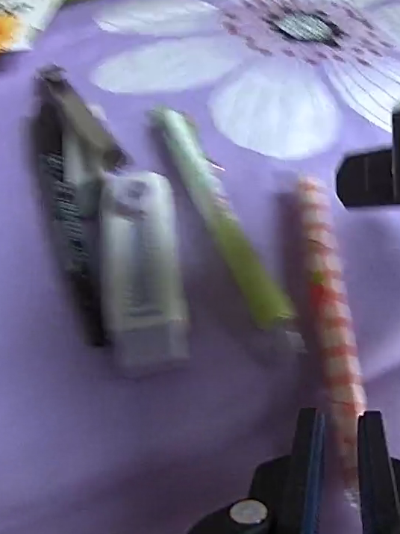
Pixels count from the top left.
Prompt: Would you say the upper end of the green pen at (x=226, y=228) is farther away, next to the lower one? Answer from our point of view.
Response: Yep

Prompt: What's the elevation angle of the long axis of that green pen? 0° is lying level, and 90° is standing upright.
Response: 1°

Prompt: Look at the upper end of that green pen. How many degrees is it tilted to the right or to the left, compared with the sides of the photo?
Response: 28° left

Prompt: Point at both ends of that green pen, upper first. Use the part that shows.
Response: (x=163, y=104) and (x=293, y=351)

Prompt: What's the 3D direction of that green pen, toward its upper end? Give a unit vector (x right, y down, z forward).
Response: x=-0.38, y=-0.78, z=0.50

